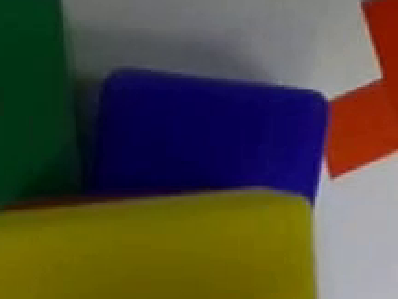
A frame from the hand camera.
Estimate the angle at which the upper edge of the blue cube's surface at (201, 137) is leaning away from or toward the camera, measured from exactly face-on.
3° away
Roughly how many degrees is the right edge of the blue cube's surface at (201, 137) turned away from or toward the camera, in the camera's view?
4° away
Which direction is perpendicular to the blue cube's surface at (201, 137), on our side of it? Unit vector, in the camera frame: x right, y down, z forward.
x=0.07, y=-0.05, z=-1.00
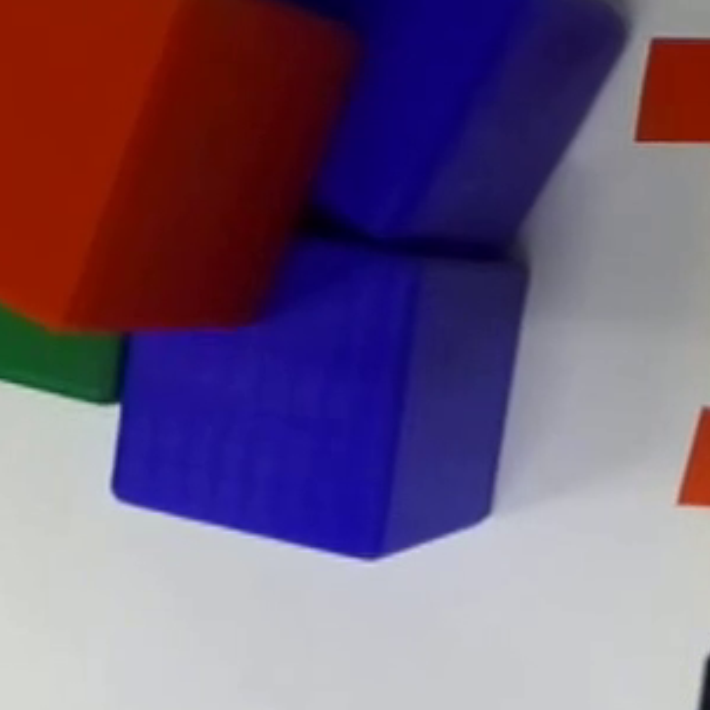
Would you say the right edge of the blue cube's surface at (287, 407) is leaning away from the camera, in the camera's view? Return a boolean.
false
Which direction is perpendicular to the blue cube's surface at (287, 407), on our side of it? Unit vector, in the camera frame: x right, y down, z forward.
x=-0.47, y=0.03, z=-0.88
